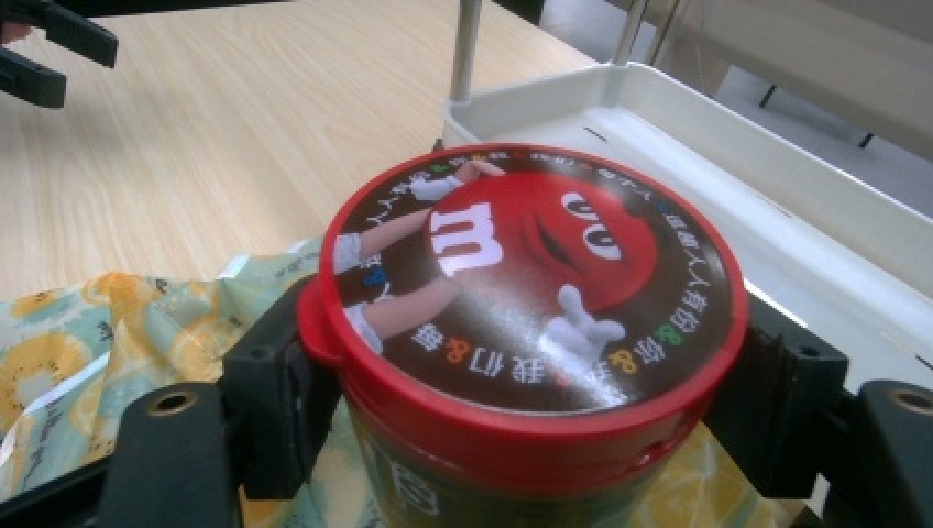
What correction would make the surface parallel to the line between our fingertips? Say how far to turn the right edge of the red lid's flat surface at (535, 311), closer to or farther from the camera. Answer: turn it closer to the camera by 2 deg
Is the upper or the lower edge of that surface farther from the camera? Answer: upper
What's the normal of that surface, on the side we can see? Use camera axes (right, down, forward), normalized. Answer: (0.05, -0.71, -0.70)
